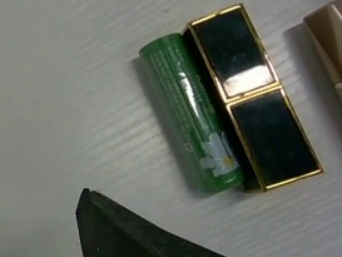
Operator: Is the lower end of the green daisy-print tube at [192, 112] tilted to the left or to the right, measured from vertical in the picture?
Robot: right
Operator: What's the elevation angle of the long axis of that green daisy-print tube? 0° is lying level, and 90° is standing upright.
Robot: 1°
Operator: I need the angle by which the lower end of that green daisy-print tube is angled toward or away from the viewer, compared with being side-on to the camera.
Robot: 4° toward
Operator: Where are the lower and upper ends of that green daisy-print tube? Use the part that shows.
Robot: [225, 189] and [161, 38]
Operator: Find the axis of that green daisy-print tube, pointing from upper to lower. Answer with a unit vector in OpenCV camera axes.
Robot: x=0.36, y=0.93, z=-0.06
